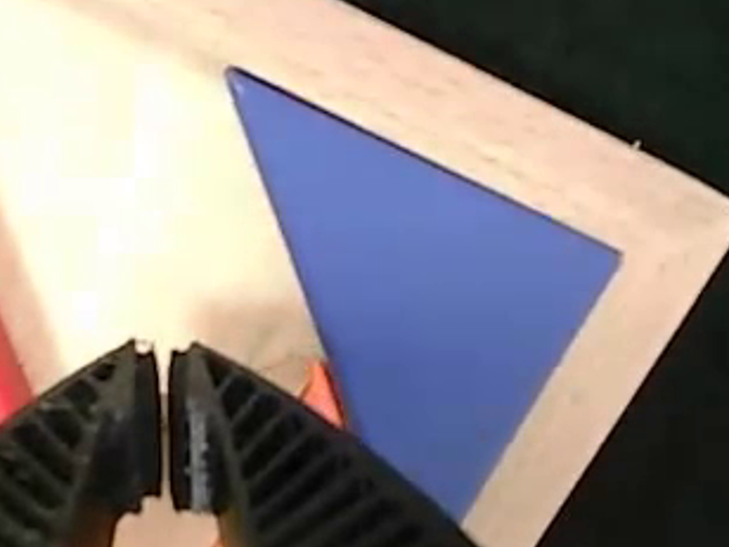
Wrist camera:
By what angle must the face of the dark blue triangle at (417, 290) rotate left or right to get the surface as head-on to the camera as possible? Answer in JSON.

{"turn": "left", "degrees": 8}

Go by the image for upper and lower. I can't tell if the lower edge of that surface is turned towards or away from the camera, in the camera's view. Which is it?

Away.

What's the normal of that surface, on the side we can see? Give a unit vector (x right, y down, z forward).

[0.09, 0.30, -0.95]

